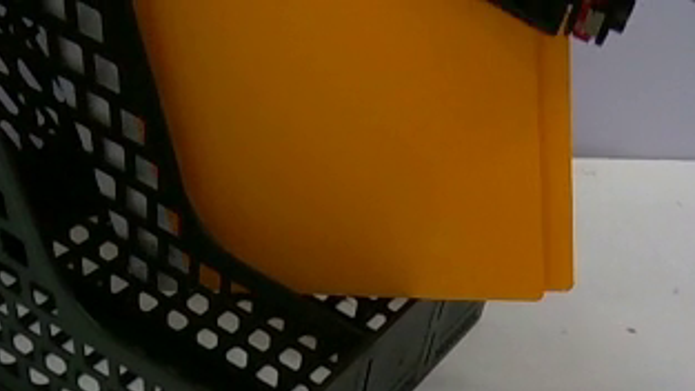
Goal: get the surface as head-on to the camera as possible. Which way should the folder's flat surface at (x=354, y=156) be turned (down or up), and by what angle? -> turn it 18 degrees up
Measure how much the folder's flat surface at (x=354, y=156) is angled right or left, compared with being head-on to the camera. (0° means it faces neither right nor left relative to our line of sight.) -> 19 degrees left
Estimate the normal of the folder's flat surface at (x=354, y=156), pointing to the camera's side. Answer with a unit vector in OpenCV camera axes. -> x=-0.32, y=0.32, z=-0.89
